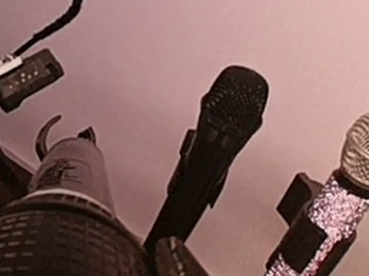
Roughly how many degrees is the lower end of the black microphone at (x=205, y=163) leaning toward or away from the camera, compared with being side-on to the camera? 37 degrees away
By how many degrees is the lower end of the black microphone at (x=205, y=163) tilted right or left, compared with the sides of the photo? 27 degrees left
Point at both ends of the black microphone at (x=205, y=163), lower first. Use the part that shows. (x=154, y=254) and (x=250, y=69)
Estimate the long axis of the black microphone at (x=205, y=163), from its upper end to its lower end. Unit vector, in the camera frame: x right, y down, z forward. x=-0.34, y=0.76, z=0.56
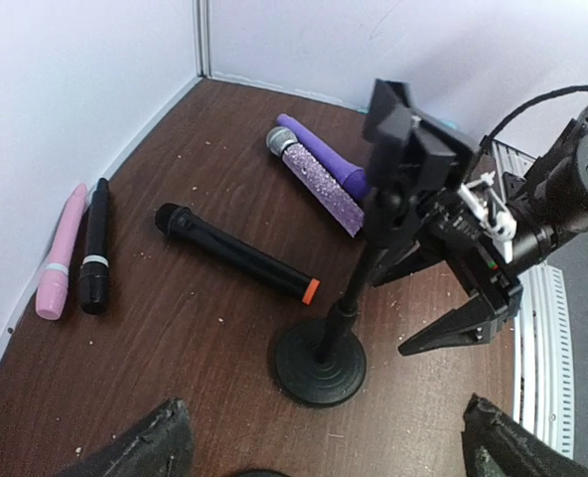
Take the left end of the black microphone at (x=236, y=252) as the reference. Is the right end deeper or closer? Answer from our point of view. Closer
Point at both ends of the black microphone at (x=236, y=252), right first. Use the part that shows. (x=314, y=293) and (x=158, y=209)
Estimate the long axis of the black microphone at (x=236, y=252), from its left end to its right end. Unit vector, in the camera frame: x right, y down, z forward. x=0.89, y=0.45, z=-0.13
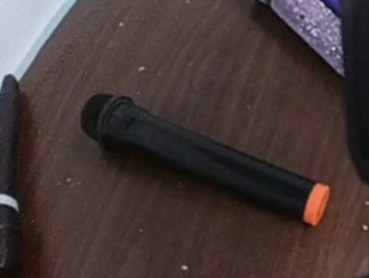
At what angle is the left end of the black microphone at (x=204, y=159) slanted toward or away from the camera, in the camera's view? 25 degrees away
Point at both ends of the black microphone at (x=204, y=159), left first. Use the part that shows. (x=83, y=108) and (x=325, y=206)
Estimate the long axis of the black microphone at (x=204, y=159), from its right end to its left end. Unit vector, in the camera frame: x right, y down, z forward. x=-0.84, y=-0.33, z=0.44
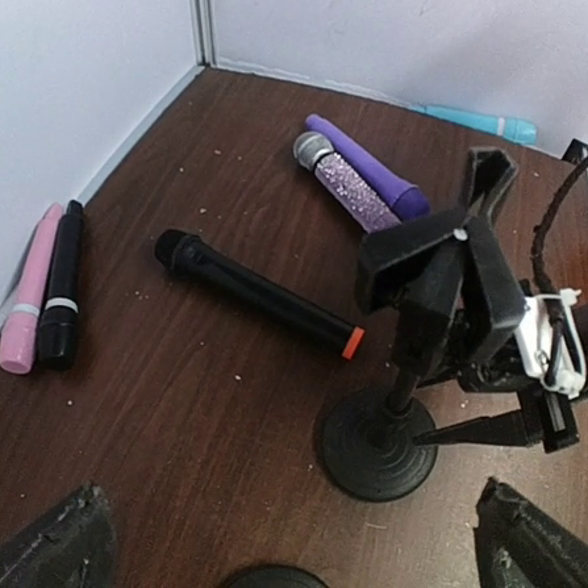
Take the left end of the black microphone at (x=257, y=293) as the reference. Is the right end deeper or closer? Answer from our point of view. Closer
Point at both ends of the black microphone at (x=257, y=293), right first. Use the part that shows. (x=358, y=345) and (x=157, y=239)
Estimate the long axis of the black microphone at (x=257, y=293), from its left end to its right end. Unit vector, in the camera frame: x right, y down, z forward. x=0.88, y=0.45, z=-0.16
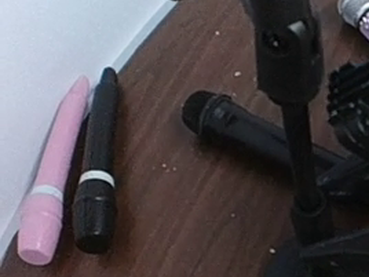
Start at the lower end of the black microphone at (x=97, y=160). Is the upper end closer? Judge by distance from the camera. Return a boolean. False
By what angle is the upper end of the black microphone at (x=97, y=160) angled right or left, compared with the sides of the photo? 5 degrees right
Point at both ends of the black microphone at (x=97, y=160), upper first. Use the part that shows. (x=110, y=68) and (x=93, y=253)
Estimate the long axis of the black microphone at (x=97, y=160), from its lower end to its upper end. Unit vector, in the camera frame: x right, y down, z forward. x=-0.04, y=-0.70, z=0.71
